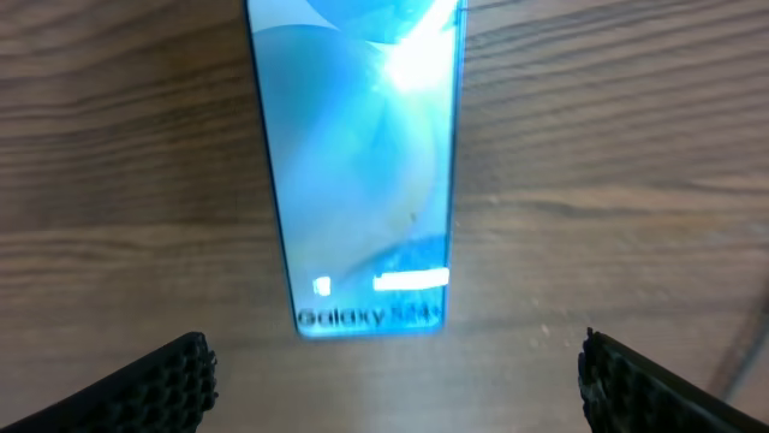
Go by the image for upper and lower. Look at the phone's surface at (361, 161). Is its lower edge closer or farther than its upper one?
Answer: Farther.
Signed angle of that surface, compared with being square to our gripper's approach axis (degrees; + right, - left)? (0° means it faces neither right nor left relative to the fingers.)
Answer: 3
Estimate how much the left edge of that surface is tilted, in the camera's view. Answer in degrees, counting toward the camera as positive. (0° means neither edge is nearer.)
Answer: 0
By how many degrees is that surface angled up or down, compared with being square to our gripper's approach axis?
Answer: 1° down.
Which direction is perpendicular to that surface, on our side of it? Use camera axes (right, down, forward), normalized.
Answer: x=0.05, y=0.45, z=-0.89
